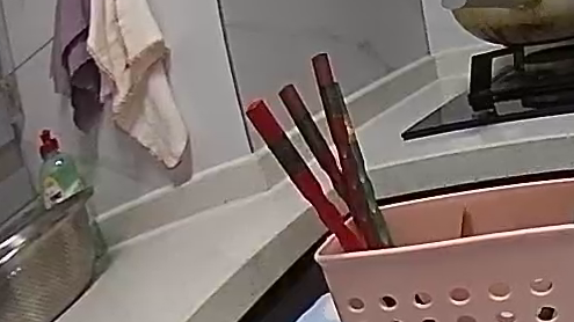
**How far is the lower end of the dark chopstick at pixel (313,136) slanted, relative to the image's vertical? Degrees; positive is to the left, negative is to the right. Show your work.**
Ends: lower (343,187); upper (284,86)
Result: -30

